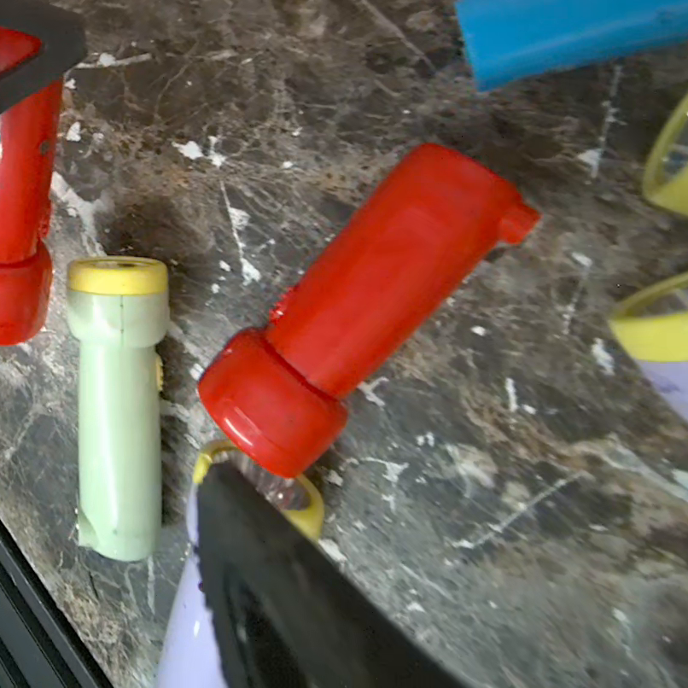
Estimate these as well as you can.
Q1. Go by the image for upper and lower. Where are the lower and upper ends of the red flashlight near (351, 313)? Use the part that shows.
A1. (231, 439) and (487, 169)

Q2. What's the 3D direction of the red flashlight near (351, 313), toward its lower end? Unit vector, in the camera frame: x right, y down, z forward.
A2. x=-0.66, y=0.74, z=0.11

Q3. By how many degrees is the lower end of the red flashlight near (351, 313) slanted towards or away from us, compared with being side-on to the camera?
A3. 4° away from us.

